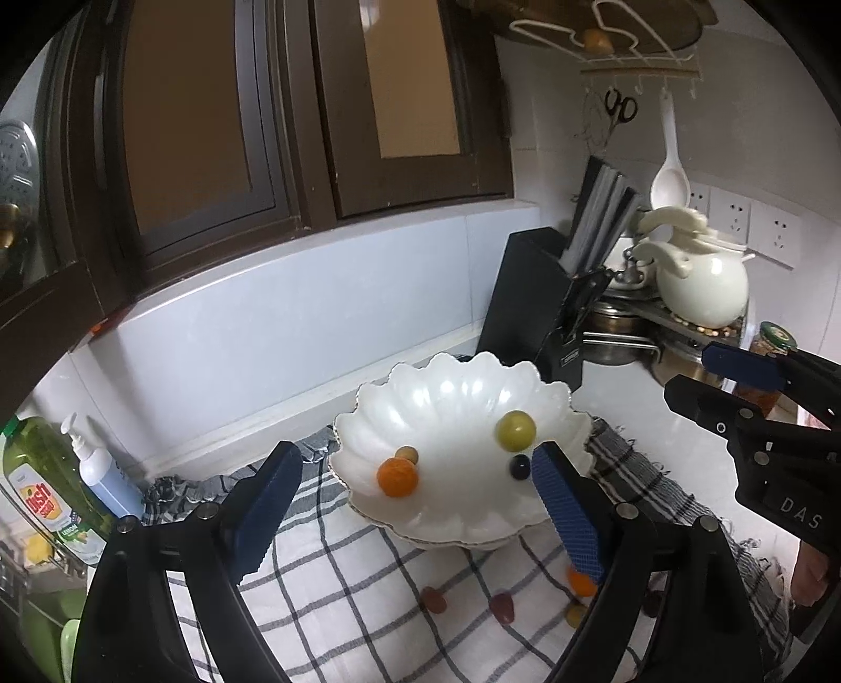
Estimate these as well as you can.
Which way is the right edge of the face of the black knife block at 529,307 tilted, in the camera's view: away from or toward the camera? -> toward the camera
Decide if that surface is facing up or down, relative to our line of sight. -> down
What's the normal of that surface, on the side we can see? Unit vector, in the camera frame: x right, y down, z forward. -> x=-0.85, y=0.32, z=-0.42
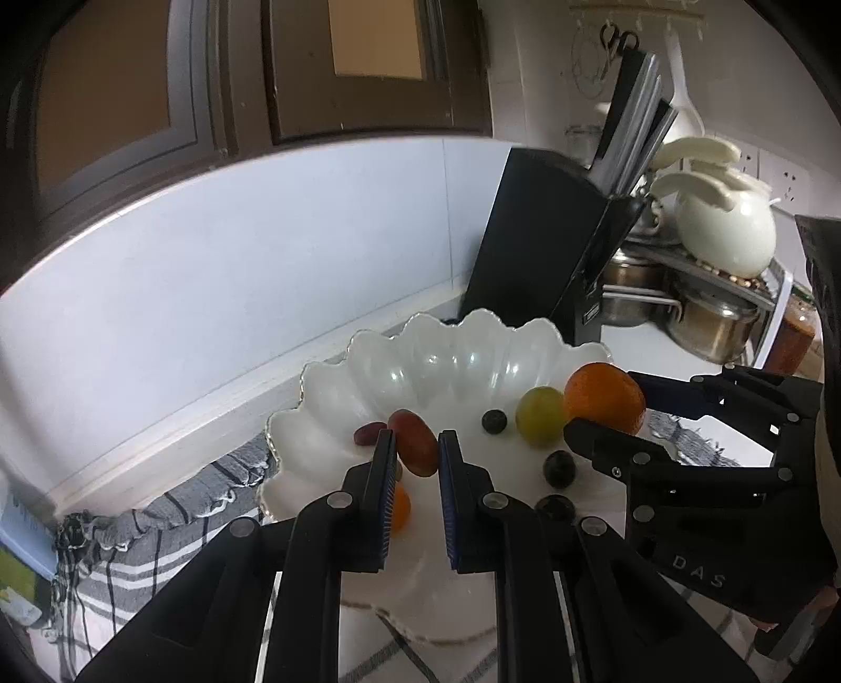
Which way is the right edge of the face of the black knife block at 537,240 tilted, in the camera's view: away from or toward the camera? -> toward the camera
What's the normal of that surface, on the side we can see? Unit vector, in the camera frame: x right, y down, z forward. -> x=-0.77, y=0.38, z=-0.51
